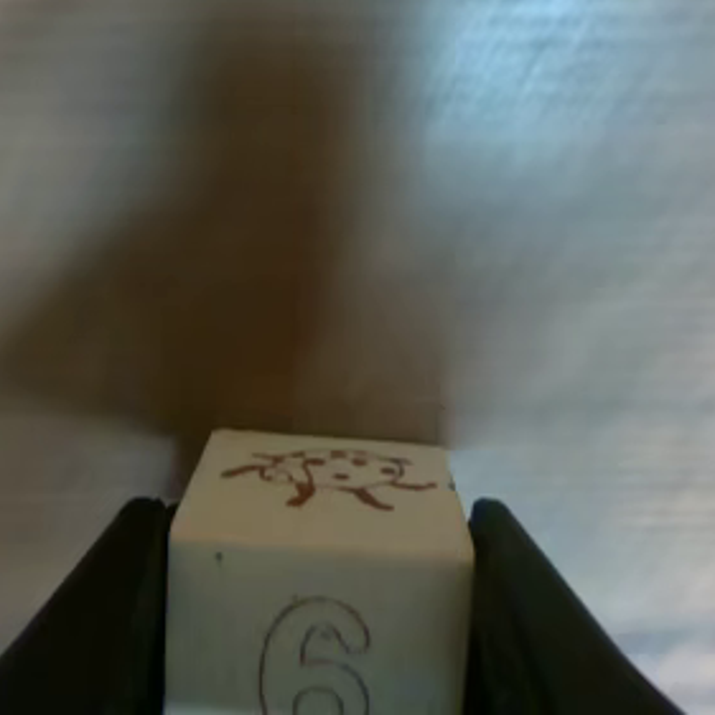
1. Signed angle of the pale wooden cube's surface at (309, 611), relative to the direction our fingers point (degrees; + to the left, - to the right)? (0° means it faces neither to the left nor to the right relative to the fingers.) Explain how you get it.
Normal (right, down, forward): (0.01, 0.18, -0.98)
Fingers: (-0.06, -0.54, 0.84)
Result: 4
